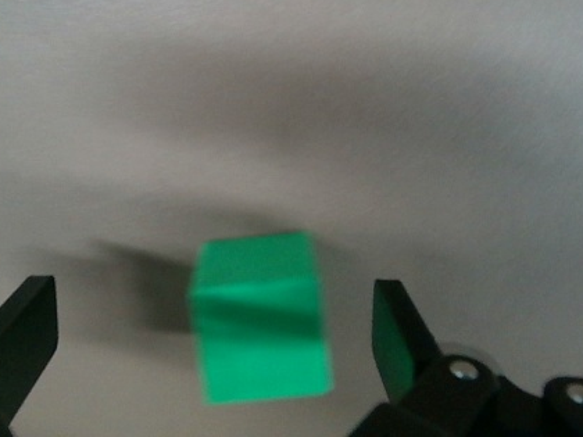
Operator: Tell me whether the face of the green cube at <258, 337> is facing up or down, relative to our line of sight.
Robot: down
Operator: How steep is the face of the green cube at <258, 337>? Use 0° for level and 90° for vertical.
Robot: 2°
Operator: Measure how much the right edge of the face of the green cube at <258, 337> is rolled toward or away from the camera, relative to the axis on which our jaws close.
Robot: toward the camera by 2°
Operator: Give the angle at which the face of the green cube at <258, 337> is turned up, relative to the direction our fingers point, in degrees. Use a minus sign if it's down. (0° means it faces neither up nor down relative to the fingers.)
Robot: -1
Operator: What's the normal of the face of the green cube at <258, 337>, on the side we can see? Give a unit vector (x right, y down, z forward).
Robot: x=0.04, y=0.30, z=-0.95
